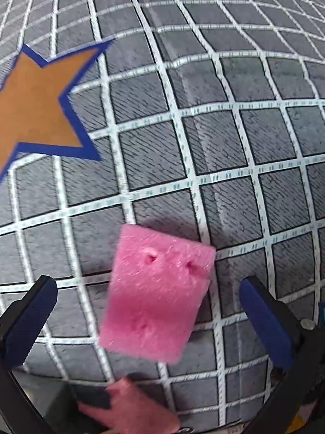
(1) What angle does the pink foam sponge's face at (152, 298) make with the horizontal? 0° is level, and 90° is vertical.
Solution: 1°
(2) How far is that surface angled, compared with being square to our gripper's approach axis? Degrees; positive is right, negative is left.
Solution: -8
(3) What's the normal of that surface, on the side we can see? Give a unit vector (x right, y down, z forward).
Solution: [-0.05, 0.00, -1.00]
